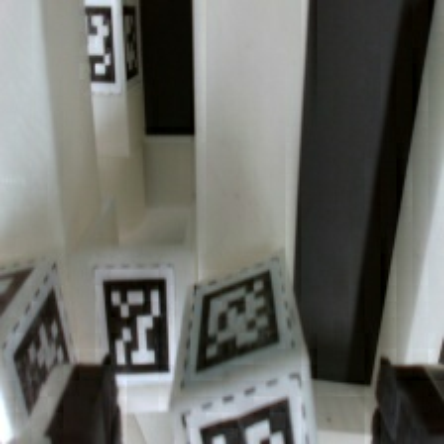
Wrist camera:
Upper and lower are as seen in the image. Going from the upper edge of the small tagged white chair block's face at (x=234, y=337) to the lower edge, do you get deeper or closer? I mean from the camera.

closer

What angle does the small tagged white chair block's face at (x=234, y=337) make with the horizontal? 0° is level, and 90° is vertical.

89 degrees

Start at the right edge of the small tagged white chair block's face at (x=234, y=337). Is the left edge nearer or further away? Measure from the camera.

further away

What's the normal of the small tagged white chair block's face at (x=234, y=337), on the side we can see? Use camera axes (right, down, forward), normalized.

[-0.24, -0.90, -0.36]

